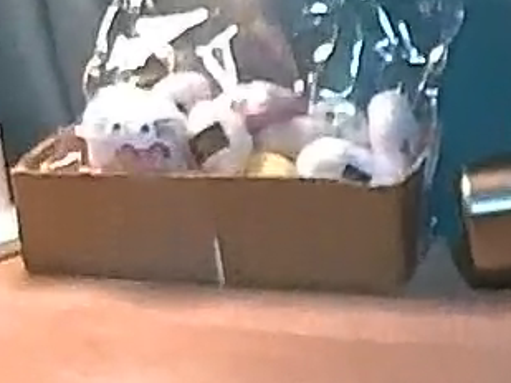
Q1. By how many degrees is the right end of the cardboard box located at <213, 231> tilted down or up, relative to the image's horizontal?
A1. 5° down

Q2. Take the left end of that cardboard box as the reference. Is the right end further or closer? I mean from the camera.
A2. closer

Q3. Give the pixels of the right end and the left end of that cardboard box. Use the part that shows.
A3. <421, 248> and <7, 216>

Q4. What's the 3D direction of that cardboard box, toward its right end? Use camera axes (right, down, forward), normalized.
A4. [0.94, 0.07, -0.34]

